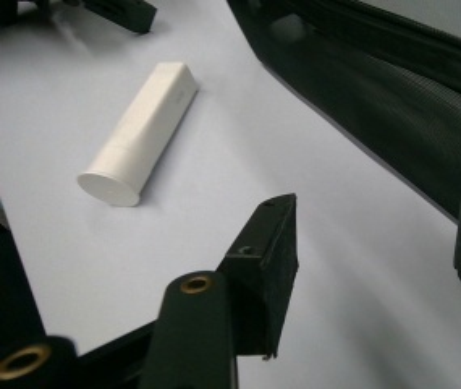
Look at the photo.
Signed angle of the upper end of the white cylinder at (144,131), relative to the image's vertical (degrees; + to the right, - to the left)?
31
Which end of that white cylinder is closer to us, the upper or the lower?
The lower end
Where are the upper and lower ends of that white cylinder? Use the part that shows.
(184,64) and (103,200)
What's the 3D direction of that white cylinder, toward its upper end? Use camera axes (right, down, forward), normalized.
[0.28, -0.82, 0.50]
